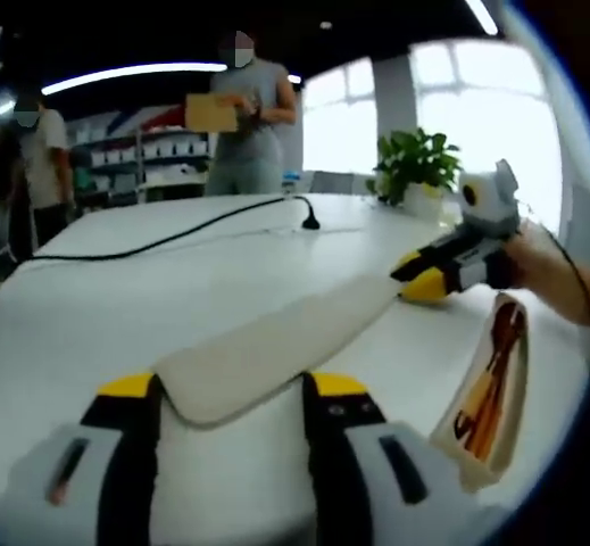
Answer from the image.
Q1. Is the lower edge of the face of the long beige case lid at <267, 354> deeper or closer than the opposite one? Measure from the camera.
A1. Closer

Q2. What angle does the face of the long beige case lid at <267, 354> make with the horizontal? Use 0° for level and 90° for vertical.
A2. 2°

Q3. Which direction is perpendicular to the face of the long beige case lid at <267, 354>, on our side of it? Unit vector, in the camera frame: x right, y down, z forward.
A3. (0.12, -0.91, -0.41)

